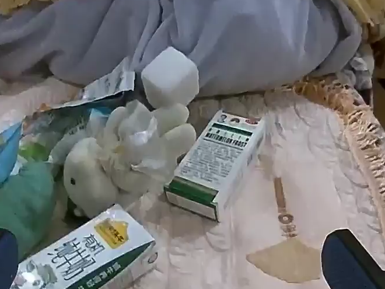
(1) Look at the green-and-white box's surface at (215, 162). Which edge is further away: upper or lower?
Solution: The upper edge.
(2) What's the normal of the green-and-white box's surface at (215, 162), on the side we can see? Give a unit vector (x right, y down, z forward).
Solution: [-0.09, -0.70, -0.71]
